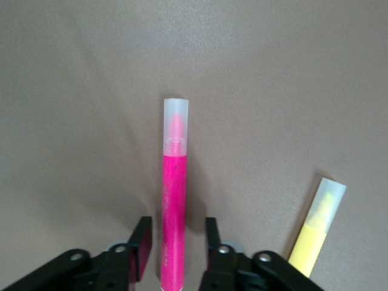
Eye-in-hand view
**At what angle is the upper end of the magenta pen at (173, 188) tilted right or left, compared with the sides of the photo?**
right by 1°

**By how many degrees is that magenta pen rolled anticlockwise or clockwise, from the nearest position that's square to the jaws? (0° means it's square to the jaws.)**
clockwise by 3°

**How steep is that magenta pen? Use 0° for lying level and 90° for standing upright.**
2°

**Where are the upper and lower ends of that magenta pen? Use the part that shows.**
(176, 98) and (171, 290)

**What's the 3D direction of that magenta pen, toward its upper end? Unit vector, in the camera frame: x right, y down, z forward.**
[0.03, -1.00, -0.07]

